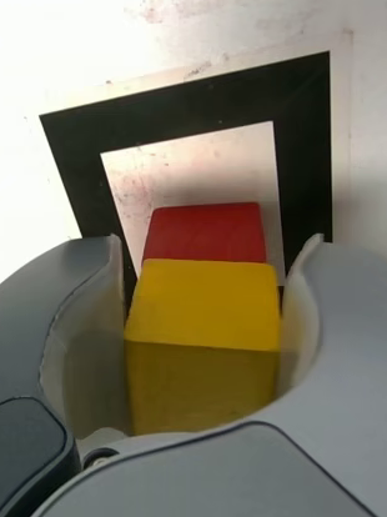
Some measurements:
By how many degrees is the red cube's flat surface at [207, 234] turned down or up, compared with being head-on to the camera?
59 degrees up
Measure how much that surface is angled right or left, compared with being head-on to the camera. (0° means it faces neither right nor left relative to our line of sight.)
6 degrees left
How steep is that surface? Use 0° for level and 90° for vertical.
89 degrees
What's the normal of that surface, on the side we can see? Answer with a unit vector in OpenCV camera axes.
[-0.07, -0.83, -0.56]
